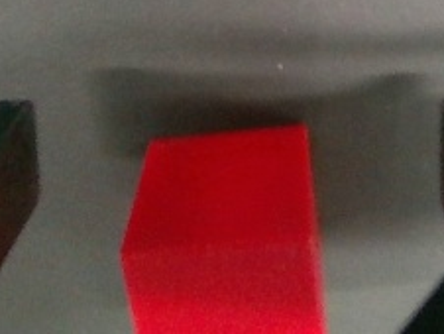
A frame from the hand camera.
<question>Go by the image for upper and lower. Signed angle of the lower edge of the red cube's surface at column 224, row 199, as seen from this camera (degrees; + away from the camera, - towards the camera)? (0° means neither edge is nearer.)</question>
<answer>-55</answer>
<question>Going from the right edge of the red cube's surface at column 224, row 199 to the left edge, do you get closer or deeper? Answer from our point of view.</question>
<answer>deeper</answer>
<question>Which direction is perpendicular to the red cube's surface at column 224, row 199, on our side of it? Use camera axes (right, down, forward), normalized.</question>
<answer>x=-0.13, y=-0.83, z=-0.54</answer>
